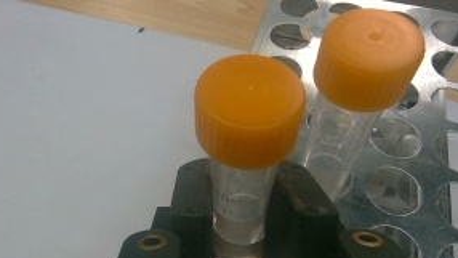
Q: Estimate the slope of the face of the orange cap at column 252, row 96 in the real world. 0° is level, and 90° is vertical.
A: 7°
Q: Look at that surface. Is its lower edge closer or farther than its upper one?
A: closer
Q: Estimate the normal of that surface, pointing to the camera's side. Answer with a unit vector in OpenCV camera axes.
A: [0.05, -0.53, -0.84]
